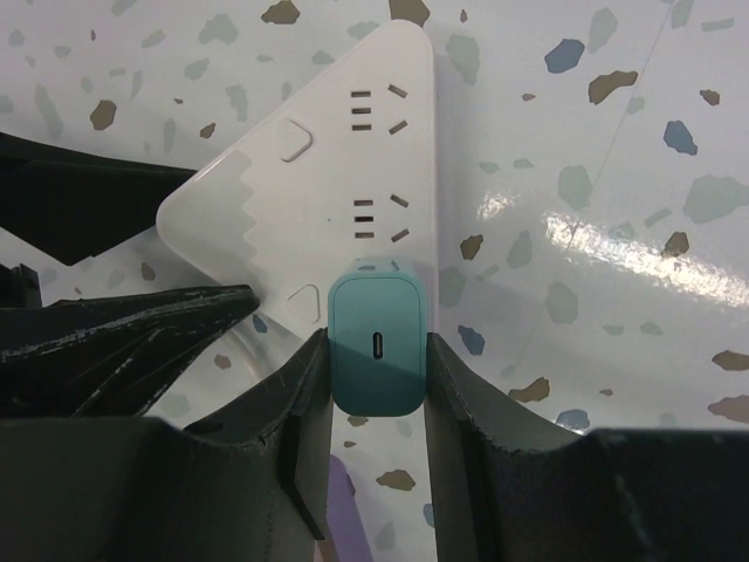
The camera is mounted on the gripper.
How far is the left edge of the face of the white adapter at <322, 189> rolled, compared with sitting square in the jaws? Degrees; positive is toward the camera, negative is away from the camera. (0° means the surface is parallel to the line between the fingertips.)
-4
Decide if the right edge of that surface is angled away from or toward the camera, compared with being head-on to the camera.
Toward.
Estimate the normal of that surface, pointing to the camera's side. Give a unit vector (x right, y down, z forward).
(-0.09, 0.10, -0.99)
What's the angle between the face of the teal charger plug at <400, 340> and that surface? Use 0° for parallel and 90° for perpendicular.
4 deg.
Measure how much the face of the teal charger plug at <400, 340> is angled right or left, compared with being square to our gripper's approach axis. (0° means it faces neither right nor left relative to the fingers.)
Left by 1 deg.
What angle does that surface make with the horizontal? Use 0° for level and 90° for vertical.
14 deg.
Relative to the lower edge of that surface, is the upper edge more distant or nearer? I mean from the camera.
Nearer.
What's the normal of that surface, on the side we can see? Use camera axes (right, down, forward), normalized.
(-0.03, 0.13, -0.99)
